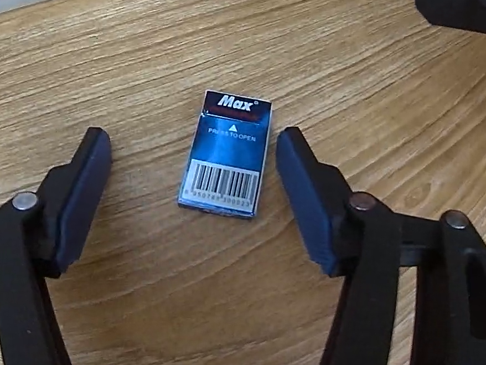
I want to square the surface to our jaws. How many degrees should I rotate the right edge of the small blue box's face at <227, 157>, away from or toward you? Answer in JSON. {"turn": "toward", "degrees": 1}
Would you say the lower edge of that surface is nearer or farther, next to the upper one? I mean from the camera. Nearer
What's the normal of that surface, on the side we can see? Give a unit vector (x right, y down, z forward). (0.15, -0.27, -0.95)
